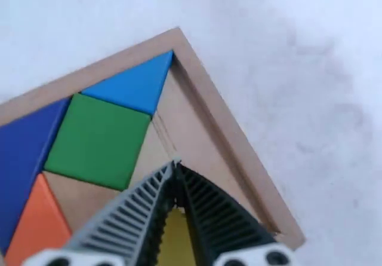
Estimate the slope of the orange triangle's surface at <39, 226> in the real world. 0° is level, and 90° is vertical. 0°.
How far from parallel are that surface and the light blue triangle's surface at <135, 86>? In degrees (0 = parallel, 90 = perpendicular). 1°.
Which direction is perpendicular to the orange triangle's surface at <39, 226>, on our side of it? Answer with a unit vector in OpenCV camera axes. [0.12, -0.22, -0.97]
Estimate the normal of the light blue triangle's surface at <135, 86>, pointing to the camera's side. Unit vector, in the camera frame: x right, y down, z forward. [0.10, -0.23, -0.97]
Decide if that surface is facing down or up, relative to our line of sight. Up.
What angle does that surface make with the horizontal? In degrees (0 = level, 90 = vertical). 1°.
